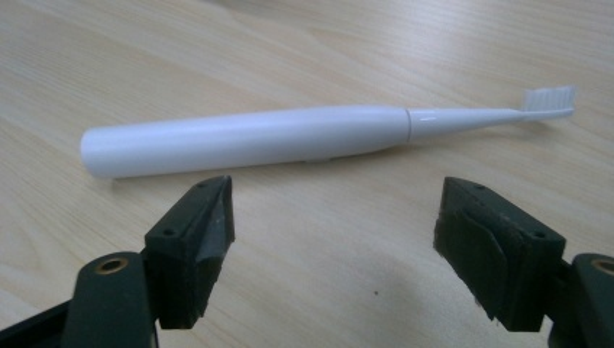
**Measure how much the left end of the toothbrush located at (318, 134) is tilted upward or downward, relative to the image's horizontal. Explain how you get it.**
Ends: left (81, 158); right (574, 109)
Result: 6 degrees downward

